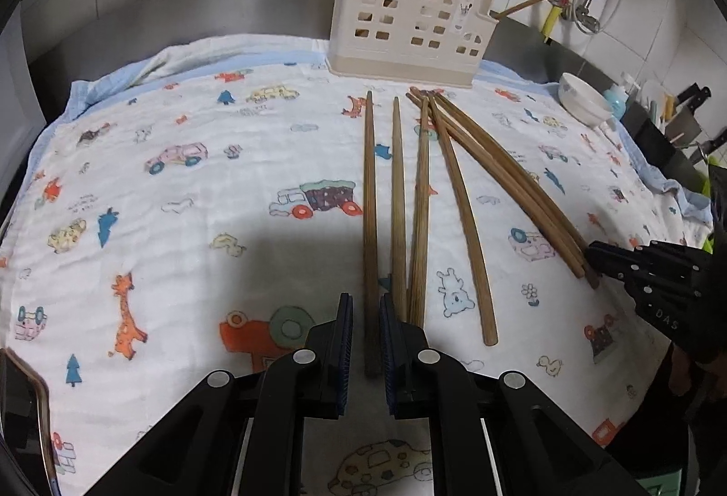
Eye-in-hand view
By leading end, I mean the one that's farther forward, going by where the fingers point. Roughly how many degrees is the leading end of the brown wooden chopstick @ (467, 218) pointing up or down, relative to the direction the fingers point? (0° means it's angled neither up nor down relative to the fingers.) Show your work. Ends: upper (428, 93); lower (490, 345)
Axis, lower to upper (right, down, forward): [0.01, -0.86, 0.51]
Fingers: [0.00, -0.32, 0.95]
Result: Up by 41°.
